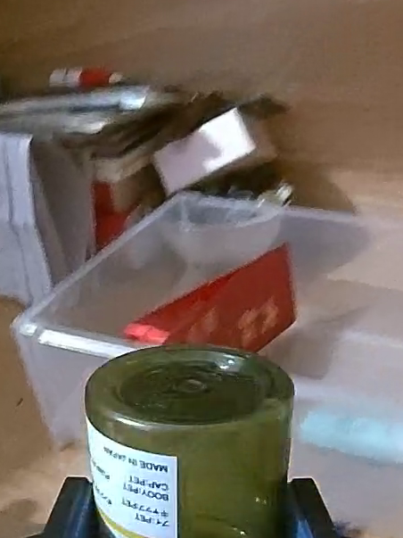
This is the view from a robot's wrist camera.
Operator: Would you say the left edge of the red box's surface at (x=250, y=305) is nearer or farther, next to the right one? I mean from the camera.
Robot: Nearer.
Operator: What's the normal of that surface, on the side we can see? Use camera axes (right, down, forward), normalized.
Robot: [0.78, 0.06, -0.63]
